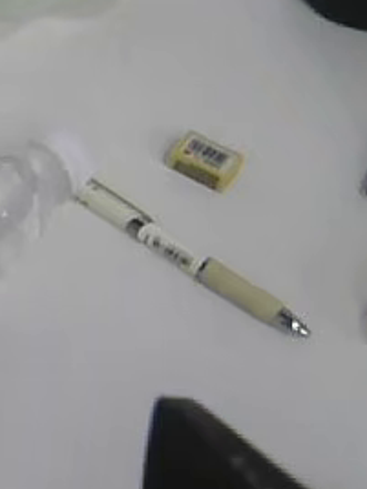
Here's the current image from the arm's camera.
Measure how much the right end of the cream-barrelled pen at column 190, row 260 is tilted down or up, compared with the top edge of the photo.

down by 33°

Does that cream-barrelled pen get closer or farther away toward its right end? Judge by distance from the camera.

closer

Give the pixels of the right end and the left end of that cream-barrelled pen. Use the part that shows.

column 308, row 338 and column 82, row 189

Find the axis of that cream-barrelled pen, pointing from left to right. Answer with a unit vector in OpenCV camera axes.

(0.81, 0.55, -0.19)

